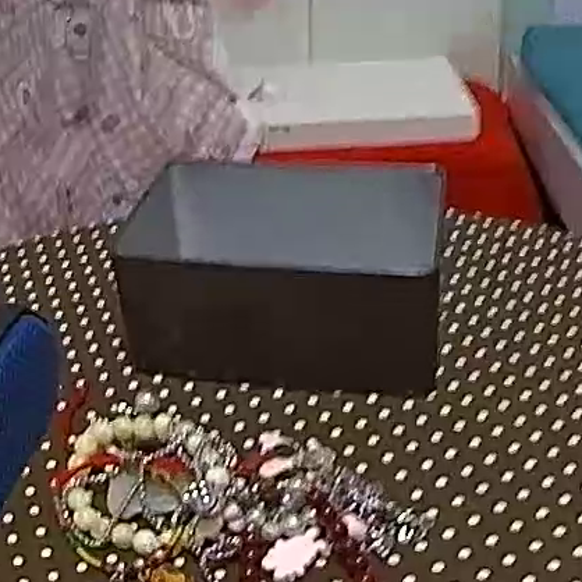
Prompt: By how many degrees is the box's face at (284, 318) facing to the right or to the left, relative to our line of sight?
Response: 14 degrees left

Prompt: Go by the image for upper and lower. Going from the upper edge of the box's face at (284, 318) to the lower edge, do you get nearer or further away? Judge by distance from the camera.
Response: further away

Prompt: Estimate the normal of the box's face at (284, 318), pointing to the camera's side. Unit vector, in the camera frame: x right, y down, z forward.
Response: x=-0.19, y=0.57, z=-0.80

